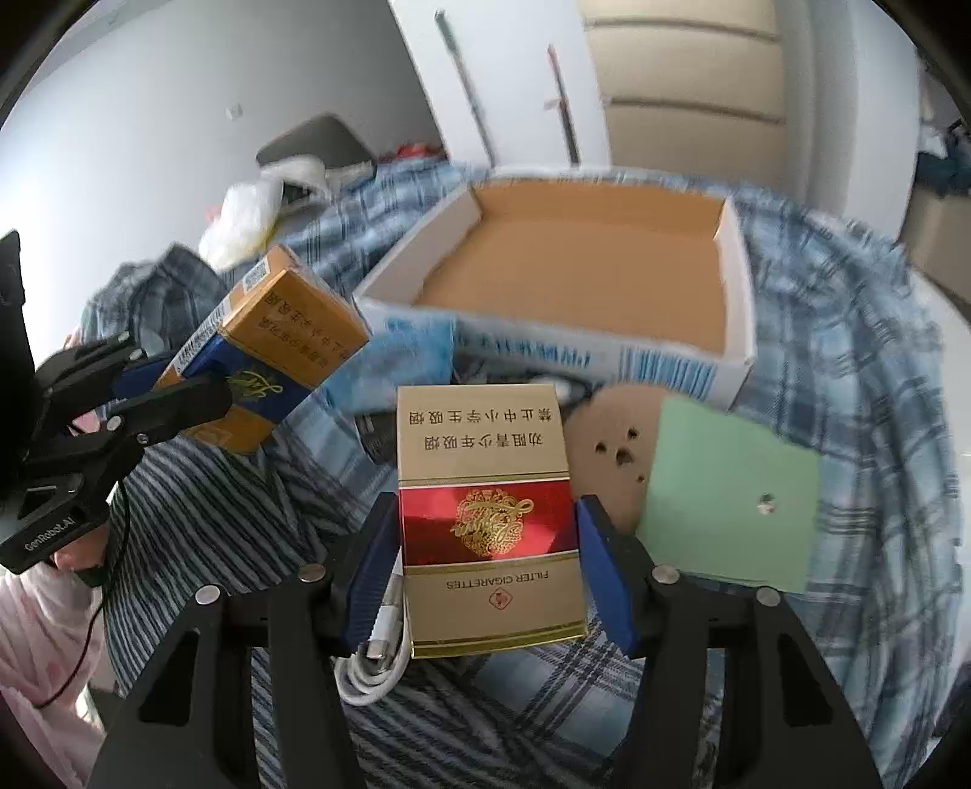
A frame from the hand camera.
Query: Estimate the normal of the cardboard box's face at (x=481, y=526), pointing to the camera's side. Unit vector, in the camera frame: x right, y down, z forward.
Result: x=0.13, y=-0.40, z=-0.91
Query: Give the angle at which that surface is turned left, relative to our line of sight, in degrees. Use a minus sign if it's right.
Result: -7
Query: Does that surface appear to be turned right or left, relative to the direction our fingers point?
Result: Right
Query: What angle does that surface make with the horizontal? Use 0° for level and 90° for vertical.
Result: 25°
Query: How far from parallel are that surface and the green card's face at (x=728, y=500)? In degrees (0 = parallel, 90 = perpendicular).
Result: 13°
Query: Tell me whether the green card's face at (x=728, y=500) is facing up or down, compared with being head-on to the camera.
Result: Up
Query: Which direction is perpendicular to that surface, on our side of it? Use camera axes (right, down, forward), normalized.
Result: x=-0.09, y=-0.42, z=-0.90
